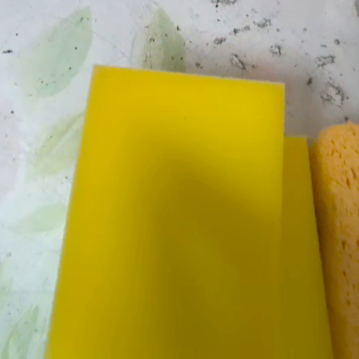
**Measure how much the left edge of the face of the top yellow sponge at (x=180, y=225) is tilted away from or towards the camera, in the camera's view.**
Away from the camera by 5°

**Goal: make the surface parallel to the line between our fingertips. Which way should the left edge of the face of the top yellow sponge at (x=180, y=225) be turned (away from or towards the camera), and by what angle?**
Turn it towards the camera by 2°

